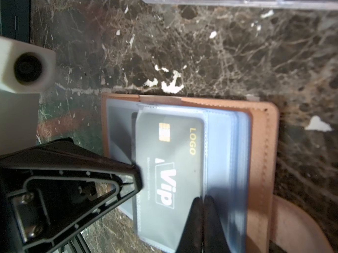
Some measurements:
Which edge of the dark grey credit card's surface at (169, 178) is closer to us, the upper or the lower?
upper
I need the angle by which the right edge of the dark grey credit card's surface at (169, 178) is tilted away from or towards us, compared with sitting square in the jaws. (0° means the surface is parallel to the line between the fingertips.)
28° towards
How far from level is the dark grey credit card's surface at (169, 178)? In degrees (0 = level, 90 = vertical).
7°
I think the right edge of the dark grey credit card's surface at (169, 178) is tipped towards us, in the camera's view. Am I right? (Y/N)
Y
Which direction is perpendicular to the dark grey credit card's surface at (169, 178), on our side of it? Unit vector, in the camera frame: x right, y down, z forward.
x=-0.63, y=0.17, z=-0.76
